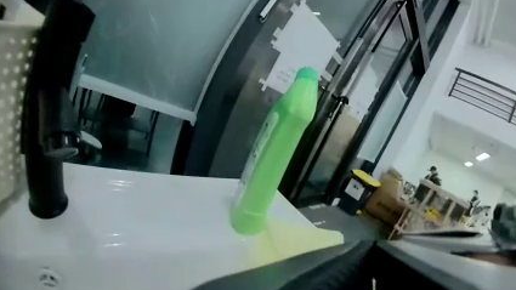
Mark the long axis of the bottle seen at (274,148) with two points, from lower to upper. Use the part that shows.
(241,234) and (315,70)
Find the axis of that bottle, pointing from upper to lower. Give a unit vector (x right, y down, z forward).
(-0.39, 0.90, 0.21)
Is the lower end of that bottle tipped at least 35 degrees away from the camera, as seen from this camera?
no
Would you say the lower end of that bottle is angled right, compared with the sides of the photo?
no
